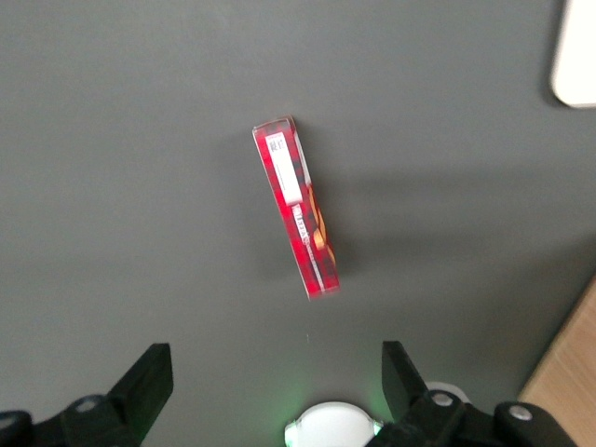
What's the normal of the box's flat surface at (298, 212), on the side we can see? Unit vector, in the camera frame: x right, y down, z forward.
x=0.06, y=0.45, z=-0.89

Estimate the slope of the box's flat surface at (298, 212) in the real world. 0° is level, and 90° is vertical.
8°

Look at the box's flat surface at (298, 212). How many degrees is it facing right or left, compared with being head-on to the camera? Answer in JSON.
{"direction": "right", "degrees": 4}

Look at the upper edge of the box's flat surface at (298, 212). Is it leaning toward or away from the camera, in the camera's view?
Toward

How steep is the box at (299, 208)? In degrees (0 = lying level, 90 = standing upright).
7°

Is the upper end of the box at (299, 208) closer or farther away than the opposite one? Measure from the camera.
Closer

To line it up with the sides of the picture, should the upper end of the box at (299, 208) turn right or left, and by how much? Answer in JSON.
{"turn": "right", "degrees": 18}

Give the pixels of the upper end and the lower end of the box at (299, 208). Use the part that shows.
(271, 121) and (326, 294)

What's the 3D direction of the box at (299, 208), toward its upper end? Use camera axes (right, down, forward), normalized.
x=-0.28, y=-0.85, z=-0.44

